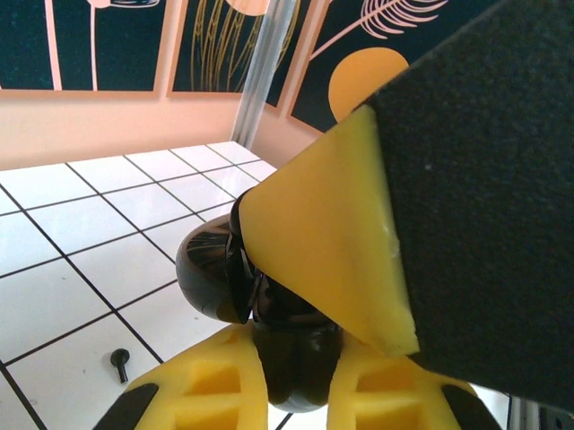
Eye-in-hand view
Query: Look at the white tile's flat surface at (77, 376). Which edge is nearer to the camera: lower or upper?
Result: the lower edge
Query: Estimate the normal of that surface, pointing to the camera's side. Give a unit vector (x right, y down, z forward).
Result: (0.33, -0.81, -0.49)
